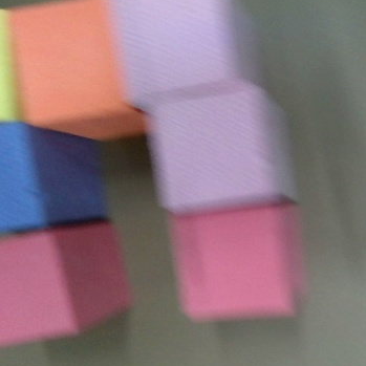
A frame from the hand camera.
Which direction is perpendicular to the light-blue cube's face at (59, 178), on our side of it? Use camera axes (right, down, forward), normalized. [0.89, -0.19, -0.41]
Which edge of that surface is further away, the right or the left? Right.
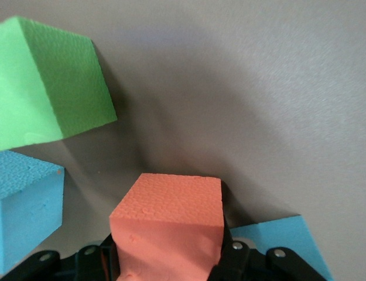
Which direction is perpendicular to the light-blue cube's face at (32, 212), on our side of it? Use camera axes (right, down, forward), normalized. [0.93, 0.29, -0.20]
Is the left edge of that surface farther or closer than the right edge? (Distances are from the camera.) Closer.
